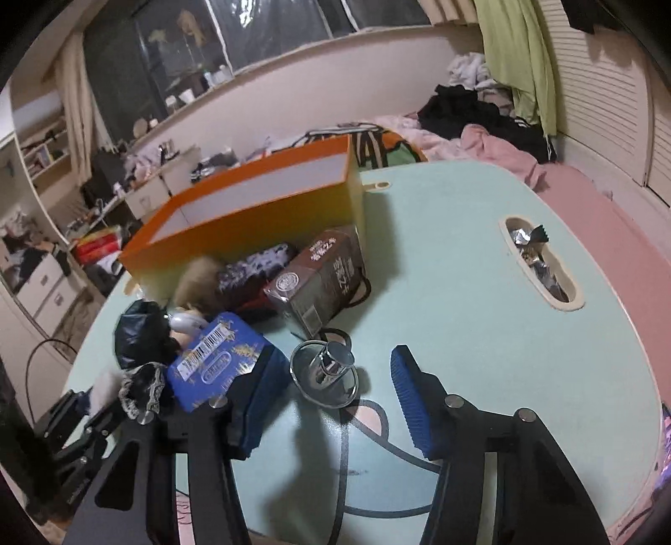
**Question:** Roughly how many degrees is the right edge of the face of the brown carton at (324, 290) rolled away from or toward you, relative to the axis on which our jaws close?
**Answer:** 50° away

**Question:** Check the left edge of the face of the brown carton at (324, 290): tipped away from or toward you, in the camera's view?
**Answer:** Toward

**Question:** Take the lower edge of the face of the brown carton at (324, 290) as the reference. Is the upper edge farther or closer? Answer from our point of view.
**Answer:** Closer

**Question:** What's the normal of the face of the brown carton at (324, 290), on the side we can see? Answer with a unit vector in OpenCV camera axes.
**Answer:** (0.76, 0.26, -0.59)

